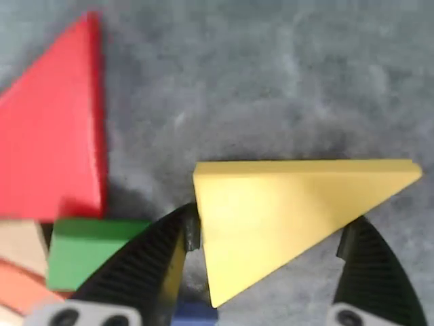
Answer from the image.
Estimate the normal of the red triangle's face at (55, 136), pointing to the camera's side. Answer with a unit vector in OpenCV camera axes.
(-0.02, 0.54, -0.84)
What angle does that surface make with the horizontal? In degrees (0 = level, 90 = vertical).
0 degrees.
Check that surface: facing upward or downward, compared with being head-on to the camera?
Down.
